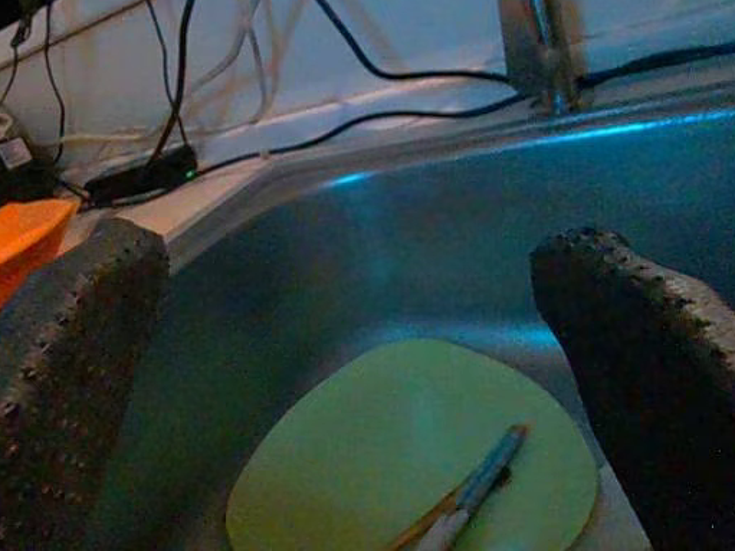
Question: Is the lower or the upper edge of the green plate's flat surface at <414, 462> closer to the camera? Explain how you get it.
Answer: Normal (right, down, forward): [-0.33, -0.78, -0.52]
Result: lower

